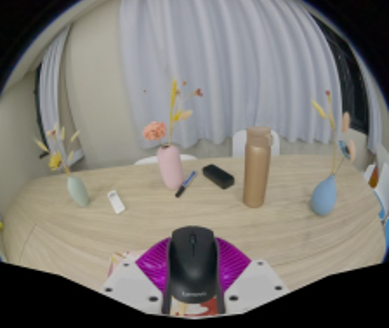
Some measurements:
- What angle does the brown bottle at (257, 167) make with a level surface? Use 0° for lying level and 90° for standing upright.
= 89°
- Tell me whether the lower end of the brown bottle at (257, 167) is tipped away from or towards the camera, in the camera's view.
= away
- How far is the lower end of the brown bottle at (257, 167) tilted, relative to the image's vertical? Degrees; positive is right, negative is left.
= -6
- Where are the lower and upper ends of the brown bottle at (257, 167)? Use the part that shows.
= (251, 207) and (259, 126)
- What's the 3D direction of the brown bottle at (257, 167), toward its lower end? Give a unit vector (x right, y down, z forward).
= [0.12, 0.88, 0.46]
